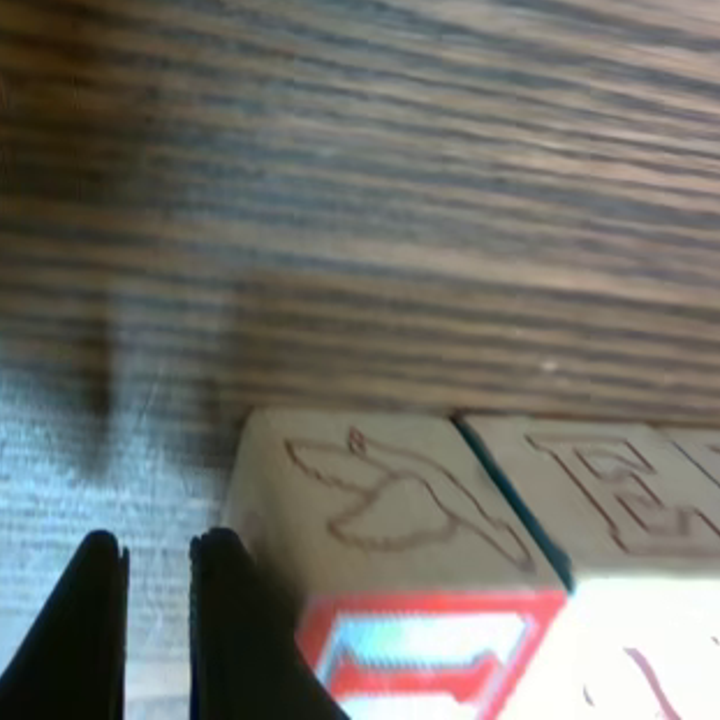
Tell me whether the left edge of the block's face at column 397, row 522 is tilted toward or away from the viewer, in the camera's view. toward
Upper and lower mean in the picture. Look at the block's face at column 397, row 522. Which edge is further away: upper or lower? upper
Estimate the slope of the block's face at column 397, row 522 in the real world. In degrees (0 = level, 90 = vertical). 85°
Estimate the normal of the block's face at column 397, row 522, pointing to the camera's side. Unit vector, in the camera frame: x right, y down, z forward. [0.23, -0.78, -0.58]
